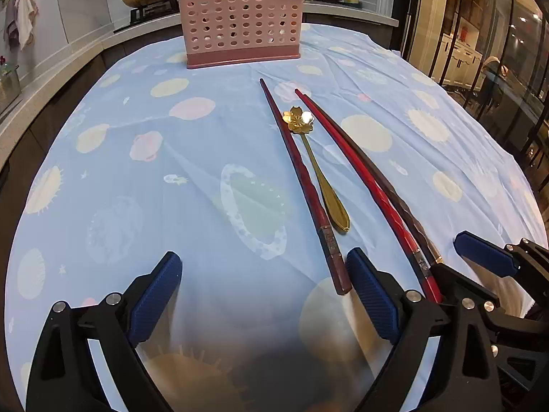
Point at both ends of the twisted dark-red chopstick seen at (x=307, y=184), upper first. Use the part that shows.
(x=260, y=79) and (x=345, y=293)
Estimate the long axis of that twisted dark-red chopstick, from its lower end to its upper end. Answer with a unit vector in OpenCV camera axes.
x=-0.22, y=-0.81, z=0.54
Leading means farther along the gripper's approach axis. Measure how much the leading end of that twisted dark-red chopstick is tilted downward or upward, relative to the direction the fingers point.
Upward by 36°
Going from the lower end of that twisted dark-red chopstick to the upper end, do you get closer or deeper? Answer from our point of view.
Deeper
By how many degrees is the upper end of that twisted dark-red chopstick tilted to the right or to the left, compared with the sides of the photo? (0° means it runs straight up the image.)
To the left by 22°
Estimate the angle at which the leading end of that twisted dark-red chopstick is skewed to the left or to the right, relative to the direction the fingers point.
To the left by 13°
